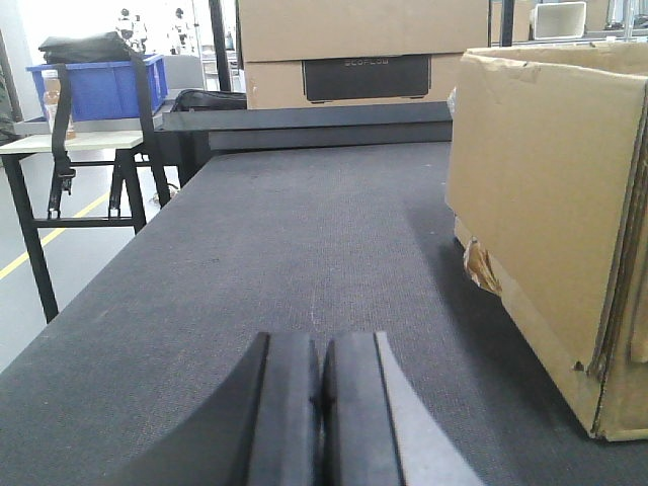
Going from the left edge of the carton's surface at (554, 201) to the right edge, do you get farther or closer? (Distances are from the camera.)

Closer.

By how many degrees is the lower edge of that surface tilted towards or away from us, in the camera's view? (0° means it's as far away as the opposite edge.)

6° away from us.

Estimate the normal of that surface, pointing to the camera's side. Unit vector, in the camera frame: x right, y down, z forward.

(-1.00, 0.05, -0.01)

